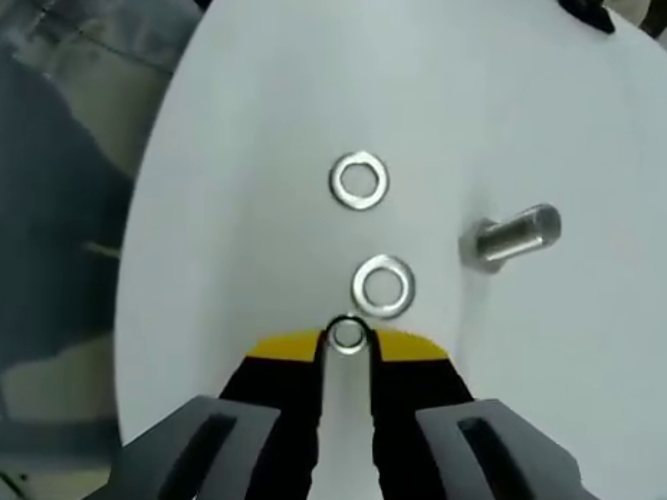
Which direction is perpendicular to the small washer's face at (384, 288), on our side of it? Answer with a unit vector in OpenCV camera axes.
x=0.01, y=-0.14, z=-0.99
